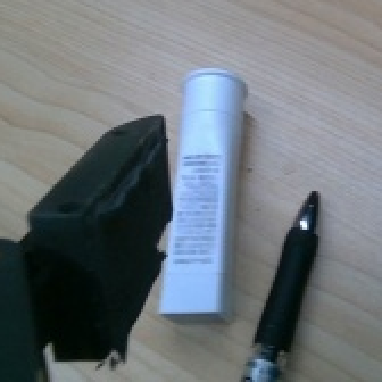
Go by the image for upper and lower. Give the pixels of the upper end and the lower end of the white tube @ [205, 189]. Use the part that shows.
[215, 69] and [193, 319]
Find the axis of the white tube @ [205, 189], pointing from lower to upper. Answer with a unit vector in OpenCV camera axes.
x=0.08, y=-0.92, z=0.38
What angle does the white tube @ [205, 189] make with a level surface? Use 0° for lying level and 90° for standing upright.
2°.
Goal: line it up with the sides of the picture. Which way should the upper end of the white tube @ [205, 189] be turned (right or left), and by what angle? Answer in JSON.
{"turn": "left", "degrees": 5}
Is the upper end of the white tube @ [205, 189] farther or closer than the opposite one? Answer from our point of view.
Farther.
